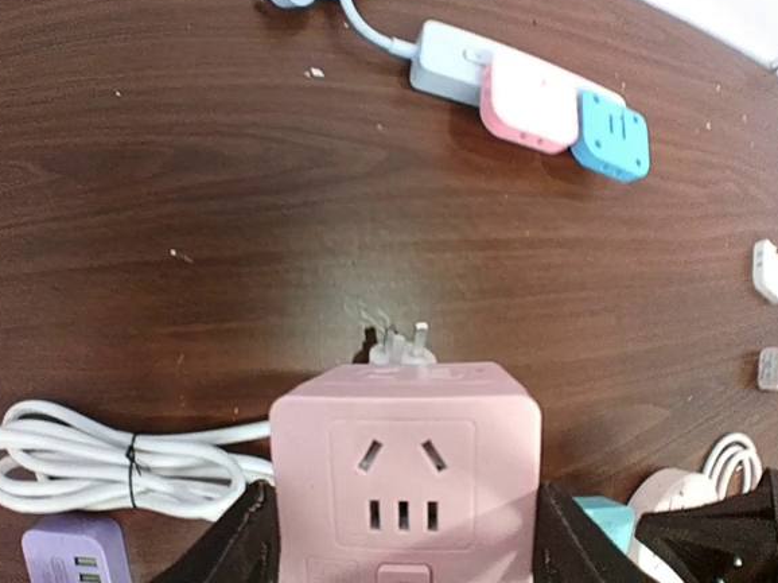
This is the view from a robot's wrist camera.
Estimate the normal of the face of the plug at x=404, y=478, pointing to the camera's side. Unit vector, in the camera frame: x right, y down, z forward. (-0.11, -0.04, -0.99)
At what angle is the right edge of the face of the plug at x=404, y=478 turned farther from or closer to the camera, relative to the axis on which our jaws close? Closer to the camera by 4°
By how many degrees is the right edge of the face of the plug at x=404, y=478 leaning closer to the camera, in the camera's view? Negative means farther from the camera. 5
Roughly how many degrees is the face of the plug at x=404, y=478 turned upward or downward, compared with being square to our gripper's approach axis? Upward by 29°
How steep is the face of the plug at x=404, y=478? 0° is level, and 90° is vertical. 23°
